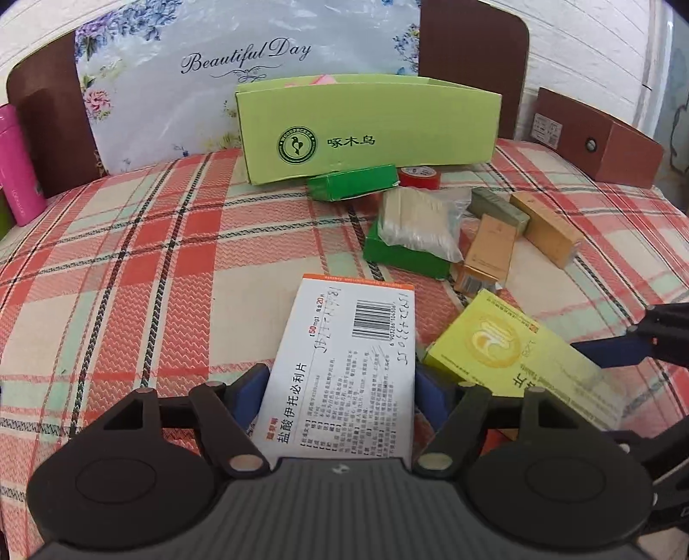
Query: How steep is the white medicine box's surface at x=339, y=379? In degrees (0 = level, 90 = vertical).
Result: 1°
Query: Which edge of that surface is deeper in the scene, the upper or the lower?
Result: Upper
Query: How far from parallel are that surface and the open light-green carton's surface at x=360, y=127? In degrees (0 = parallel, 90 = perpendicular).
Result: 87°
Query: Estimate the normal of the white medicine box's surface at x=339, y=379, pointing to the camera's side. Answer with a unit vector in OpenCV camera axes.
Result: (0.02, -0.72, -0.69)
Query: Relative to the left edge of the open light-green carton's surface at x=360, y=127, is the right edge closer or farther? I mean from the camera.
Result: Farther
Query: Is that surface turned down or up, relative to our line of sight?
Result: Down
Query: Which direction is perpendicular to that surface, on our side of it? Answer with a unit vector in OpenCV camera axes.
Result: (0.30, 0.63, -0.71)
